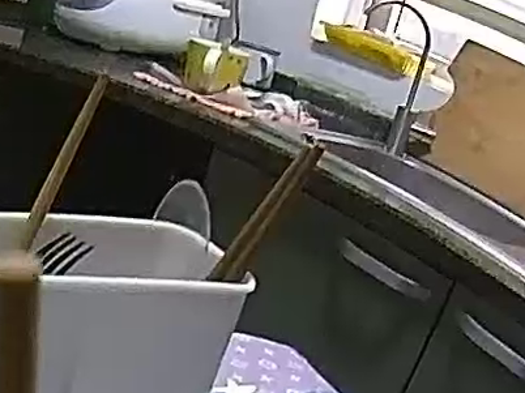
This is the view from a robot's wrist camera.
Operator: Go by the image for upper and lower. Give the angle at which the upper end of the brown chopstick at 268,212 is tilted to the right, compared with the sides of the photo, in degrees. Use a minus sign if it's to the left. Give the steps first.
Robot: Ends: upper 317,142; lower 217,284
Result: 35
